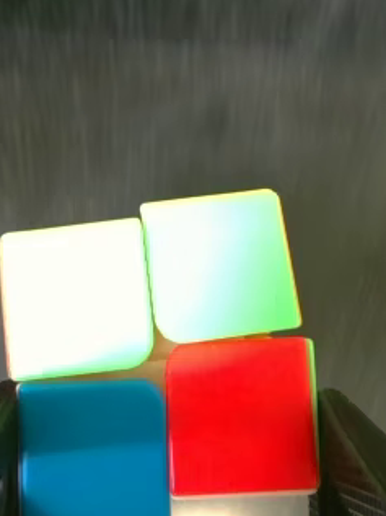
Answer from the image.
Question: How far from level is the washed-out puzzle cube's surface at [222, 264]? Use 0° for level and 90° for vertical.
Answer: 3°

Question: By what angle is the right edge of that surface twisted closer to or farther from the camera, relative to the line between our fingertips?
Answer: 1° farther from the camera

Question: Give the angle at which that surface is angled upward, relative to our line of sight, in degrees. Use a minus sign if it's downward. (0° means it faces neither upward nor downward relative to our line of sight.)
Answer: 13

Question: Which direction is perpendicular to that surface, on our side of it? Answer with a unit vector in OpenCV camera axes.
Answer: [0.06, -0.23, -0.97]

